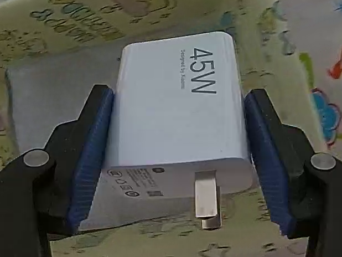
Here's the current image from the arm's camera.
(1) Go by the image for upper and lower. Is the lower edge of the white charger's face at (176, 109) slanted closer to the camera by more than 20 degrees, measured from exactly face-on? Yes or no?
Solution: Yes
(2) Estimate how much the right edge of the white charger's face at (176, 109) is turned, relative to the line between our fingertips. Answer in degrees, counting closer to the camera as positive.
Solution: 10
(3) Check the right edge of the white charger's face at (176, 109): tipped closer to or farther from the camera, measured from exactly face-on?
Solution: Closer
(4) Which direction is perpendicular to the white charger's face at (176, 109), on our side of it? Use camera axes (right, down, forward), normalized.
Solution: [-0.17, -0.48, -0.86]
